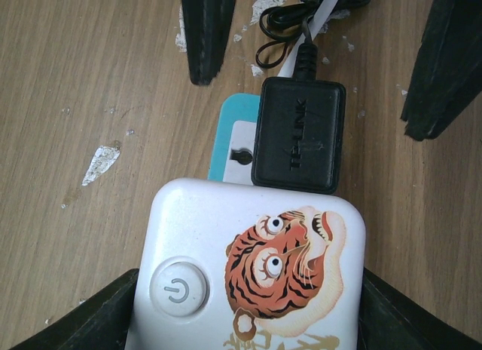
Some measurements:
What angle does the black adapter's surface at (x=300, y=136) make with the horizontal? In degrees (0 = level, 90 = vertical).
5 degrees
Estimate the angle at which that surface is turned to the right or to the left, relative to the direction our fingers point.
7 degrees left
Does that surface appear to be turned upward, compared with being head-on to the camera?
Yes
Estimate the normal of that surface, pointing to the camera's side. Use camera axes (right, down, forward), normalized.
[-0.11, -0.14, -0.98]
